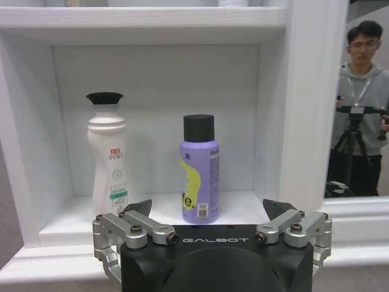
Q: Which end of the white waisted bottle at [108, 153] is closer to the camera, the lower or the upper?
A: Upper
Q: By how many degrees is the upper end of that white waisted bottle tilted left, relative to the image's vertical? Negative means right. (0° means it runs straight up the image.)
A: 2
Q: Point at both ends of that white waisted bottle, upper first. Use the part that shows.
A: [107, 92] and [110, 215]
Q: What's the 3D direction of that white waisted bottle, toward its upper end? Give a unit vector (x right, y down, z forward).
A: (0.07, -0.96, -0.27)
